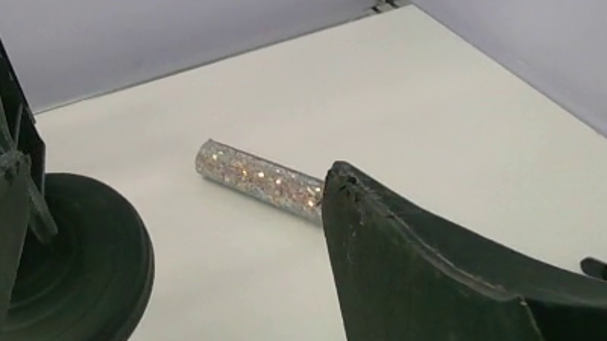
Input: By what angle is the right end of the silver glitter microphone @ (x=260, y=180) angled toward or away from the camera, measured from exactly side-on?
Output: toward the camera by 26 deg
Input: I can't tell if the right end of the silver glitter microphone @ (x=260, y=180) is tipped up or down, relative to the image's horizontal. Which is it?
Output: down
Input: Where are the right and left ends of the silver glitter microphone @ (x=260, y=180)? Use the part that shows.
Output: (x=326, y=206) and (x=196, y=154)
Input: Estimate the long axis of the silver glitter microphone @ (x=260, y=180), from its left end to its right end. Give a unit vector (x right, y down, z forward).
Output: [0.87, 0.32, -0.38]
